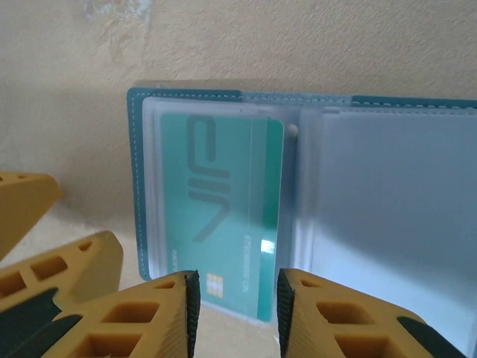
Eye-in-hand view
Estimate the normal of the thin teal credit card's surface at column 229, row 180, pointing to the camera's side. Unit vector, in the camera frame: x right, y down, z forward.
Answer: [-0.42, 0.27, -0.87]
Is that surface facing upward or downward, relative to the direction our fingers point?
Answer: up
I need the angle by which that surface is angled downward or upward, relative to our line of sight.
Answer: 18° down
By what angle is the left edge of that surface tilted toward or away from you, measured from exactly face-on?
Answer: 28° away
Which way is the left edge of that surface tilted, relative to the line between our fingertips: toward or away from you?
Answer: away
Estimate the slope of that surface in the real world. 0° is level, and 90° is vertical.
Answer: 3°
